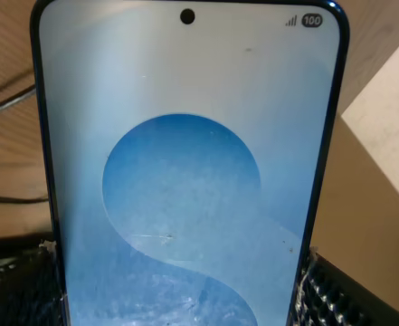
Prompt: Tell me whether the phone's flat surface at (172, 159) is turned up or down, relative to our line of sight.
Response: down

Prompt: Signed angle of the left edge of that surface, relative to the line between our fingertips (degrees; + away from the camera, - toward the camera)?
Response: 1

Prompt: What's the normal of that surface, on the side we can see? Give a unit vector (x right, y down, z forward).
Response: x=0.03, y=0.30, z=-0.95

